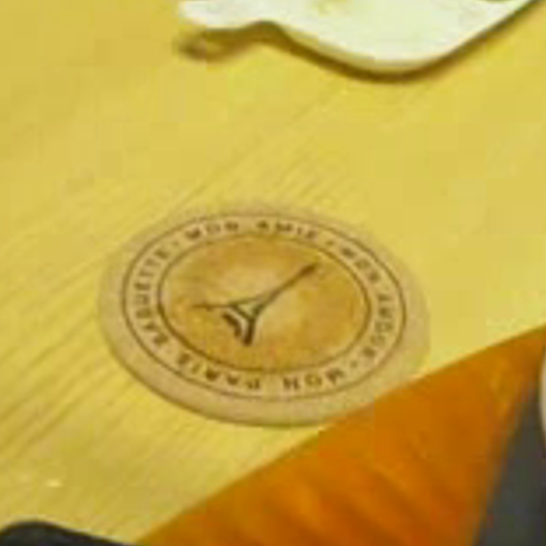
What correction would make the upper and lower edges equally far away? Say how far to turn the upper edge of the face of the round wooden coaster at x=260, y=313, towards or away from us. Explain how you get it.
Normal (right, down, forward): x=-0.04, y=-0.72, z=-0.69
Result: turn it towards us by 44 degrees
